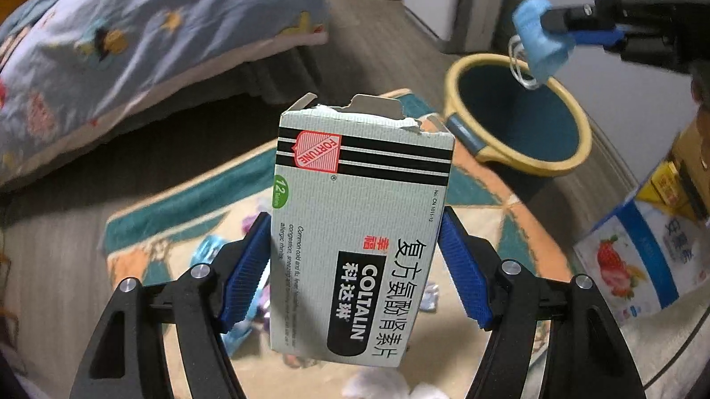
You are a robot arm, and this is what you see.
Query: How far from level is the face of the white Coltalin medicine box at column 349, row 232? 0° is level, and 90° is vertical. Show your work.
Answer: Normal (right, down, forward): (-0.01, 0.17, -0.98)
Up: (-0.02, -0.46, -0.89)
Result: 37°
